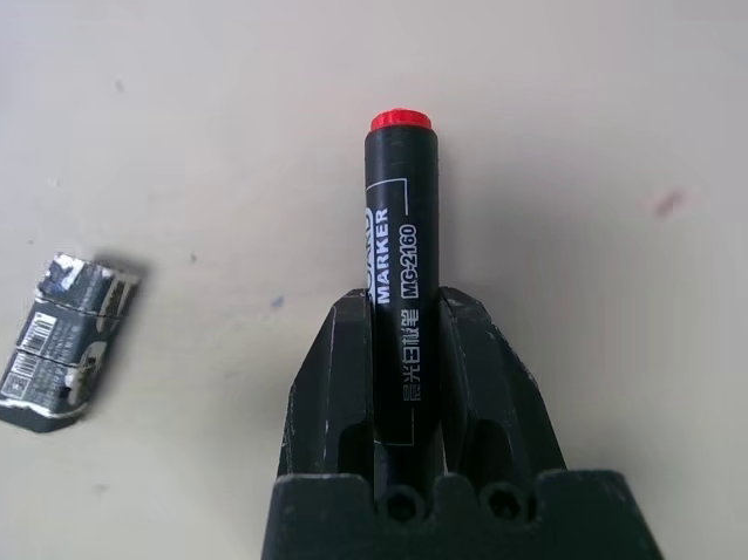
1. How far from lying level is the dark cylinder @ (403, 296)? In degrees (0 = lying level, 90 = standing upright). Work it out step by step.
Ends: upper (400, 109); lower (406, 489)
Axis, lower to upper (right, down, forward): (-0.01, -1.00, 0.09)
Up: (0.04, -0.16, -0.99)
Result: 4°.
